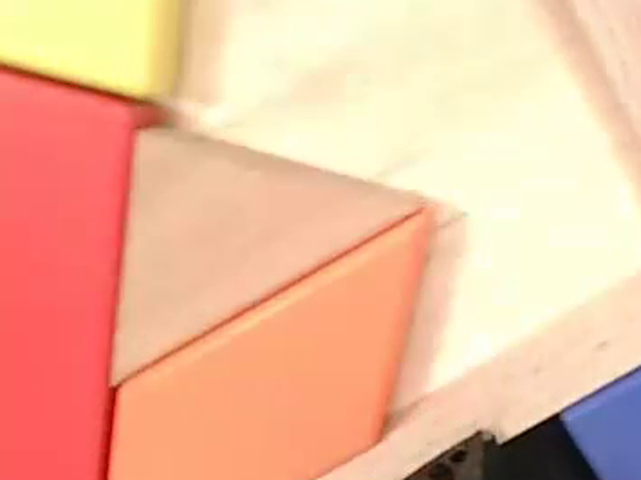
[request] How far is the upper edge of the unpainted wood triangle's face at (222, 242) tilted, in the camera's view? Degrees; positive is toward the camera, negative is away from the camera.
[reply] 11
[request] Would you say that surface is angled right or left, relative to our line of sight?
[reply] left
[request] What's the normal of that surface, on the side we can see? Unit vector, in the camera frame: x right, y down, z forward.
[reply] (-0.17, 0.18, -0.97)
